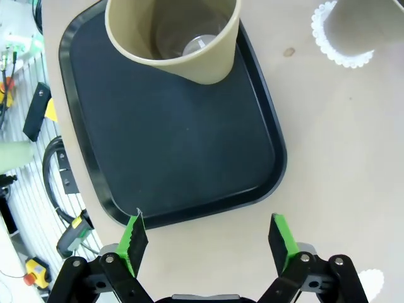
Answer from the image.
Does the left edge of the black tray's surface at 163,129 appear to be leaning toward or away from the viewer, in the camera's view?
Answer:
Away.
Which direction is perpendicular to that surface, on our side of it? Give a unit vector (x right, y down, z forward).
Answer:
x=-0.17, y=0.14, z=-0.98
